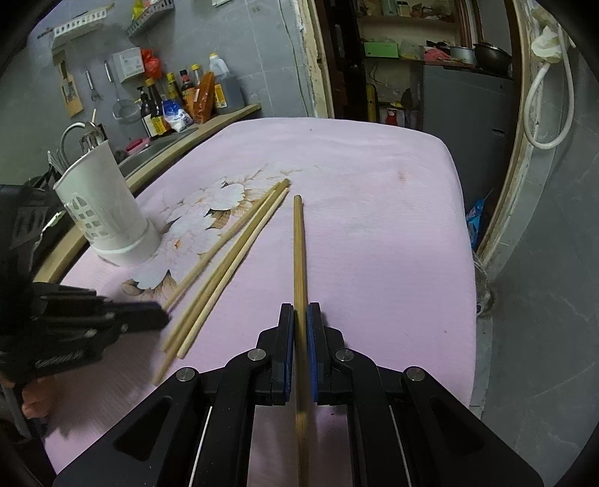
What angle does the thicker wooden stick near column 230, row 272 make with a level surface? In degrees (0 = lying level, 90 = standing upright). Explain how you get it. Ends: lower column 179, row 358; upper column 287, row 188
Axis, upper to lower (right, down, forward): x=-0.35, y=0.70, z=-0.63
Up: x=-0.19, y=-0.69, z=-0.70
Result: 2°
